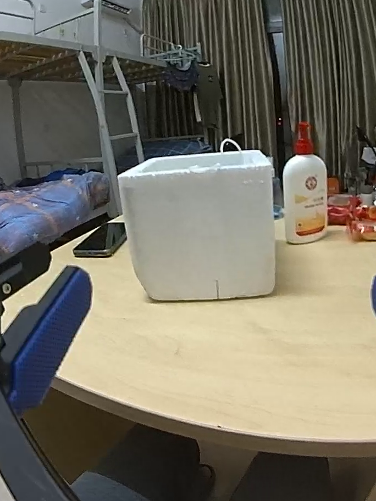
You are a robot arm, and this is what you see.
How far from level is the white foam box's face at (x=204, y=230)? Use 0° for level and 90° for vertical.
90 degrees

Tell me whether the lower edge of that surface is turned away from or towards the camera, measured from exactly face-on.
Away

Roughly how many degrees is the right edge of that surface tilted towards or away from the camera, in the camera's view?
Towards by 6 degrees

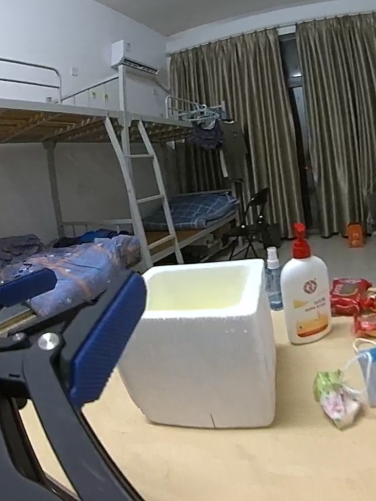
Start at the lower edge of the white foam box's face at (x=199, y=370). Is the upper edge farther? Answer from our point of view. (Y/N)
N

